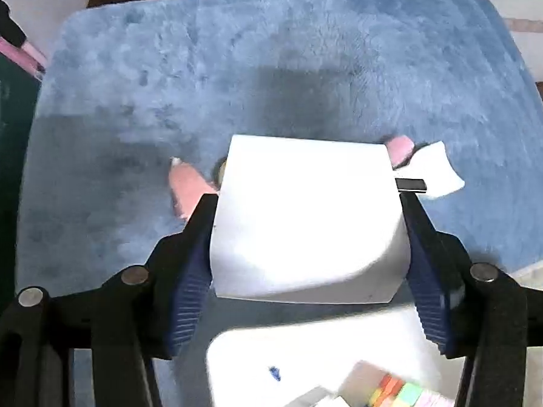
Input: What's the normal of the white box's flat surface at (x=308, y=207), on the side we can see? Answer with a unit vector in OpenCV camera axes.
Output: [-0.01, -0.56, -0.83]
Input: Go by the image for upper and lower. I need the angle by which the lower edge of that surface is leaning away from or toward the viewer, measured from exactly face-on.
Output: Toward the viewer by 33°.
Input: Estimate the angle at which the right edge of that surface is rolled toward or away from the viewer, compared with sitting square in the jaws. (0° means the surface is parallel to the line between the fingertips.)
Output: Away from the viewer by 2°.
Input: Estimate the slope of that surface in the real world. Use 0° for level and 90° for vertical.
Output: 19°.
